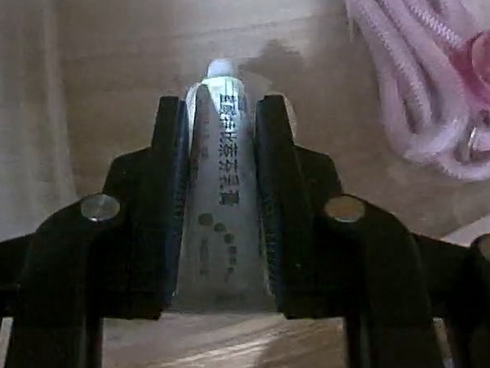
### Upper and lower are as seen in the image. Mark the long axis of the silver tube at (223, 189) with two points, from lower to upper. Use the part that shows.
(229, 315) and (218, 61)

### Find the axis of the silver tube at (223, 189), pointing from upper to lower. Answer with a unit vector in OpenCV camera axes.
(0.06, 0.88, -0.48)

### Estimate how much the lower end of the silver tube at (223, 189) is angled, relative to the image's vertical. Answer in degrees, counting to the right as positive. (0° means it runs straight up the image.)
2

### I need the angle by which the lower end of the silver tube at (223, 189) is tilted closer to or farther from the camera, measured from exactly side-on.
closer by 30 degrees

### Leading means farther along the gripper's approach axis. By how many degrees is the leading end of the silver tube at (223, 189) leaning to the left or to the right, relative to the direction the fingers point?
left by 2 degrees

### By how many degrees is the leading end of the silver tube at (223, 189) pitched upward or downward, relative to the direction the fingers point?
up by 24 degrees

